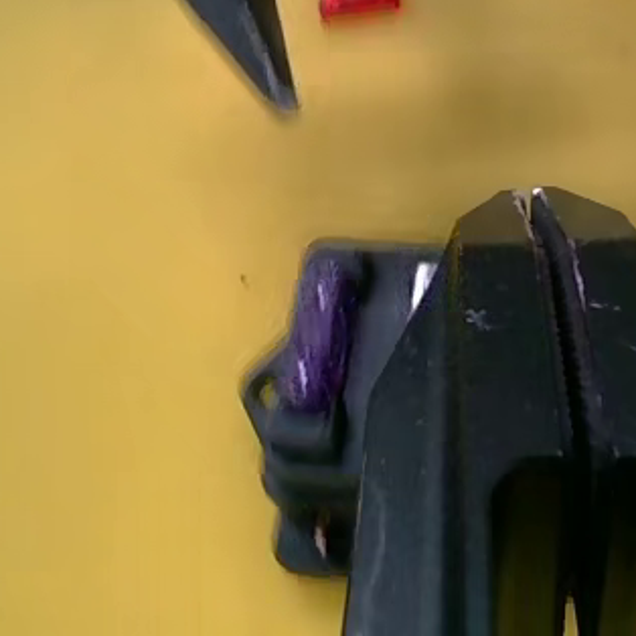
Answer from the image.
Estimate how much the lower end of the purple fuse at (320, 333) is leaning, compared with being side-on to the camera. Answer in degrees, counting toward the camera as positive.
26
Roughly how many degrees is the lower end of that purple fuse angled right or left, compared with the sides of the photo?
10° left
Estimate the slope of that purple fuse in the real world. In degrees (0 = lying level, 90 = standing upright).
6°
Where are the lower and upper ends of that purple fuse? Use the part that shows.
(306, 412) and (333, 258)
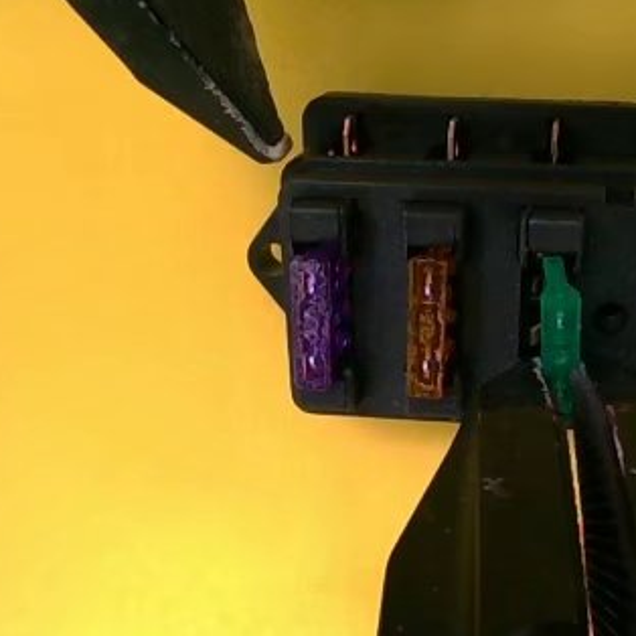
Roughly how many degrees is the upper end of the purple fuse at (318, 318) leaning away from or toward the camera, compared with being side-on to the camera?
21° toward the camera
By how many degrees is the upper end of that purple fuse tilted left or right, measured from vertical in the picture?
2° left
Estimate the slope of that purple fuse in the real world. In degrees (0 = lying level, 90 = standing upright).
7°
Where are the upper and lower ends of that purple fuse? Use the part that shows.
(316, 247) and (320, 390)
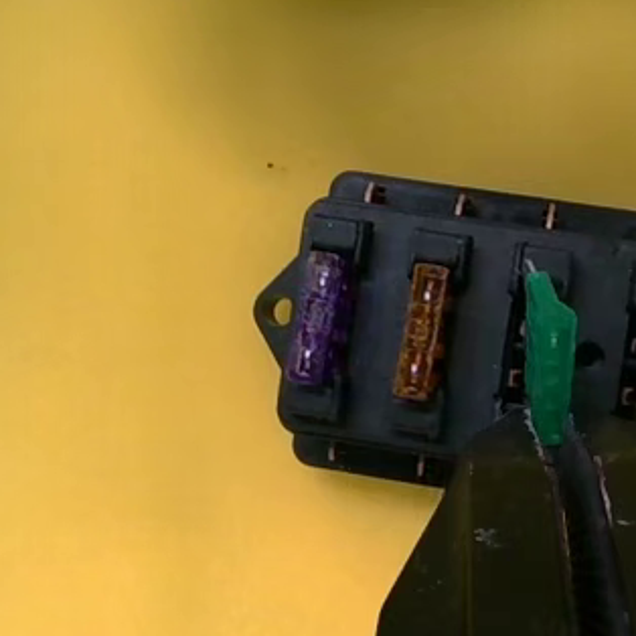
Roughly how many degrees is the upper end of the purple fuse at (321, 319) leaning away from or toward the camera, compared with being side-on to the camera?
3° away from the camera
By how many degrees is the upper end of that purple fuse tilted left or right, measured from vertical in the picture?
10° right
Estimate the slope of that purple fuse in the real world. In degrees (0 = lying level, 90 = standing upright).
2°
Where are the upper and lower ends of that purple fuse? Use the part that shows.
(333, 253) and (309, 385)
